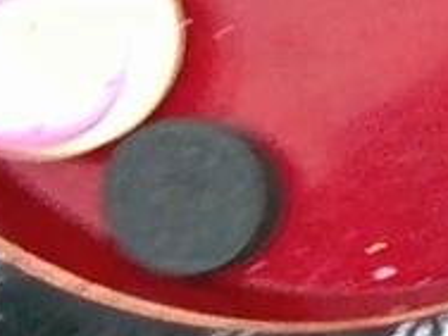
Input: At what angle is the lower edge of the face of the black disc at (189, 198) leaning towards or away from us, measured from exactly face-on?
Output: towards us by 5°
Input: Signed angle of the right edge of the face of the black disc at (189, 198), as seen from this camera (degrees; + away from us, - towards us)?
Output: -31
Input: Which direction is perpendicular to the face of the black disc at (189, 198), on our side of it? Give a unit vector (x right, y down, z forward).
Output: (-0.50, -0.10, -0.86)
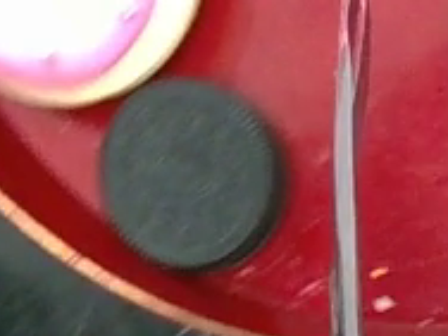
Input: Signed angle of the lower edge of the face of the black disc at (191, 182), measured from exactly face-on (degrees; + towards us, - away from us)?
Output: 14
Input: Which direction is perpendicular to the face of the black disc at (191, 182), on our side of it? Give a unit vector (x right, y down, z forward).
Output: (-0.37, -0.23, -0.90)
